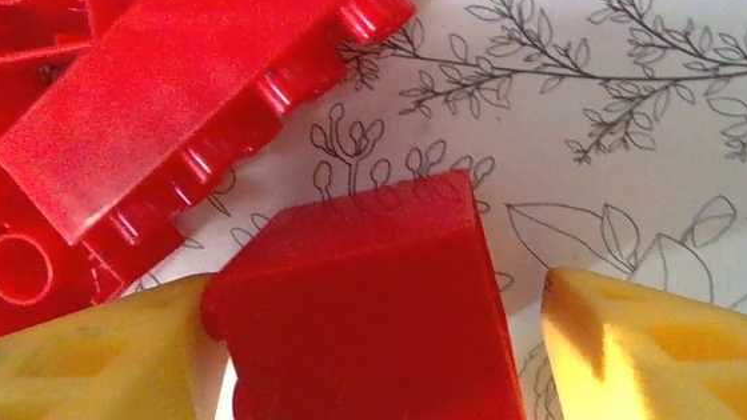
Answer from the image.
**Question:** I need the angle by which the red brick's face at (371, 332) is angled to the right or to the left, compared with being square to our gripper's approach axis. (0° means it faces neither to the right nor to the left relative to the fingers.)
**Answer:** to the left by 6 degrees

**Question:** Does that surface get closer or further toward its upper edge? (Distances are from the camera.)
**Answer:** closer

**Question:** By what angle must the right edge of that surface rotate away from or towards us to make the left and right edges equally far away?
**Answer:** turn it away from us by 7 degrees

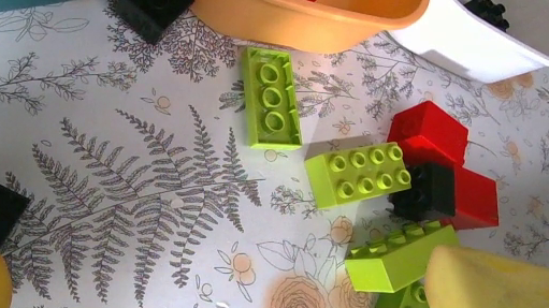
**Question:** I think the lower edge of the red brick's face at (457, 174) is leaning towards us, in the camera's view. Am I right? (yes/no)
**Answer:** yes

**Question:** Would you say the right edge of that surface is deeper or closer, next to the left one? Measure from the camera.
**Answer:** deeper

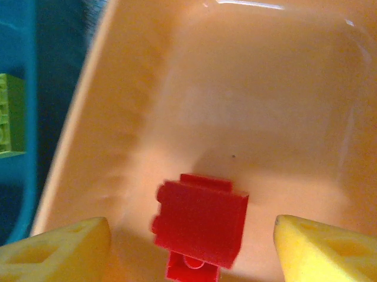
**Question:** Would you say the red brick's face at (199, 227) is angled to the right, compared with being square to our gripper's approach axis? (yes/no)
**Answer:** no

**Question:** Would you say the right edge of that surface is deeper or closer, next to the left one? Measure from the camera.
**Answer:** closer

